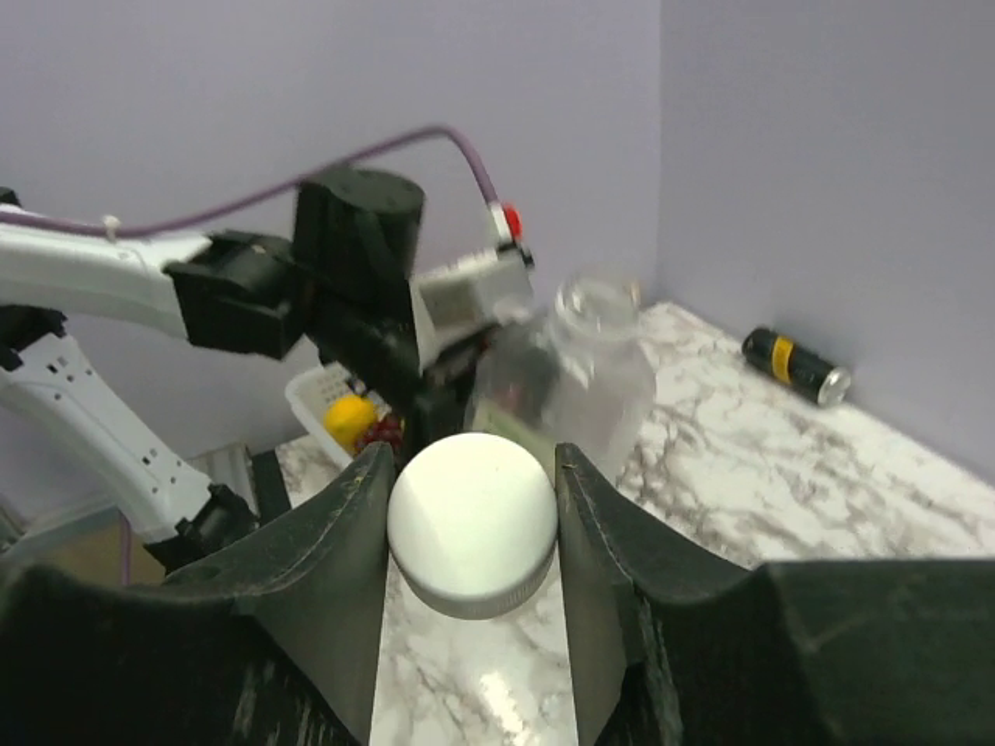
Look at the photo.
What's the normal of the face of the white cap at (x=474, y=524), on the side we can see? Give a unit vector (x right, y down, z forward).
(0.00, -0.54, -0.84)

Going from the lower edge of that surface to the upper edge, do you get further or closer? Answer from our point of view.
Further

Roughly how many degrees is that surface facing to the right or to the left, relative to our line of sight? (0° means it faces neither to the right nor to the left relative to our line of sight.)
2° left

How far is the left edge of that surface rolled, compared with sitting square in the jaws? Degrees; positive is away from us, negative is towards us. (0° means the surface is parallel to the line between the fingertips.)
-1

